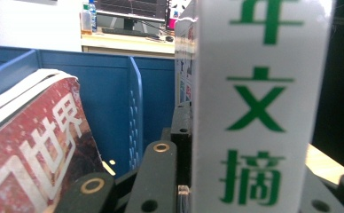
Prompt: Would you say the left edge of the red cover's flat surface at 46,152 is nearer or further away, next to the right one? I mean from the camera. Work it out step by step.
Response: Normal (right, down, forward): [0.98, -0.18, 0.10]
Result: Nearer.

